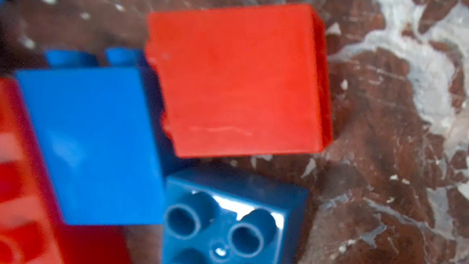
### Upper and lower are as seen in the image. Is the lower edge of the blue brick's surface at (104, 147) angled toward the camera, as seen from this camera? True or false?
False.

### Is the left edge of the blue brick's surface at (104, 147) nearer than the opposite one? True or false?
False.

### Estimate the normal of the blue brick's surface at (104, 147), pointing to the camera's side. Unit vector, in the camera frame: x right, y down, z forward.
x=-0.48, y=0.12, z=-0.87

